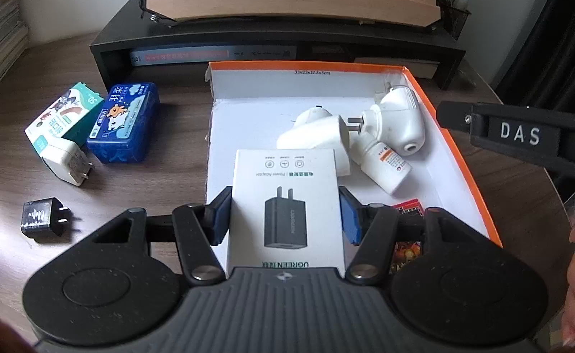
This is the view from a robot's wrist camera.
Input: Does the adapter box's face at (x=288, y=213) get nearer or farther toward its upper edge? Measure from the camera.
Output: Farther.
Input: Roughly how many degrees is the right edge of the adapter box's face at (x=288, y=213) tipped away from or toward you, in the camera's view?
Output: Toward by 1°.
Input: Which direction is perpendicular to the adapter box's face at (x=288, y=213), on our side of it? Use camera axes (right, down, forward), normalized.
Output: x=-0.02, y=-0.52, z=-0.85
